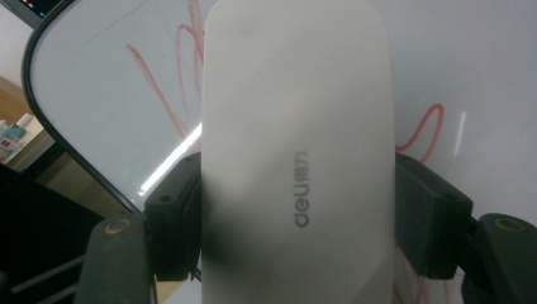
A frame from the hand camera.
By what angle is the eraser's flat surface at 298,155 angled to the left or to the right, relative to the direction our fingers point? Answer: right by 1°
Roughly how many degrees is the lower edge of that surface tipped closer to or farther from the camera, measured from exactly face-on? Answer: closer by 1°
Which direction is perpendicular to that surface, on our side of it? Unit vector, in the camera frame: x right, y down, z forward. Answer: (0.02, -0.02, -1.00)
